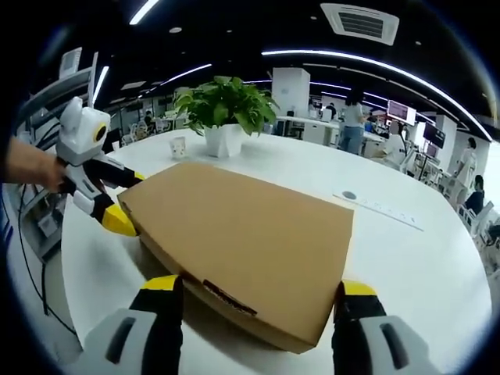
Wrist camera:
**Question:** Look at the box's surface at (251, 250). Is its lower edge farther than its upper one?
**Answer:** no

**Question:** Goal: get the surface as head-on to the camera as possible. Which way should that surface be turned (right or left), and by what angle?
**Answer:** turn it 1° right

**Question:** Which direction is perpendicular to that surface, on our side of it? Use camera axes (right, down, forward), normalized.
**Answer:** (-0.01, -0.88, -0.47)

